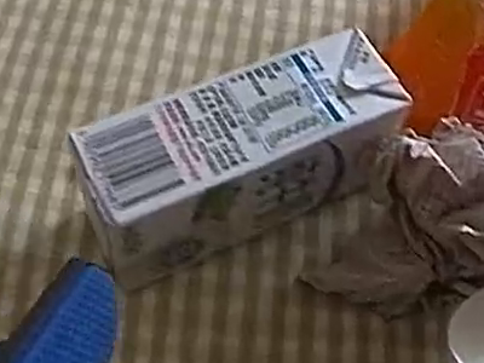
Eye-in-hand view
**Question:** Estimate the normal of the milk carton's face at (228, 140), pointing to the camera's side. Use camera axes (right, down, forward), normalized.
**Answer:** x=0.05, y=-0.50, z=-0.86

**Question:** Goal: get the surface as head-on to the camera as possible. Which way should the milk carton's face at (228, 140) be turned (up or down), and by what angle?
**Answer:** Turn it 33° down

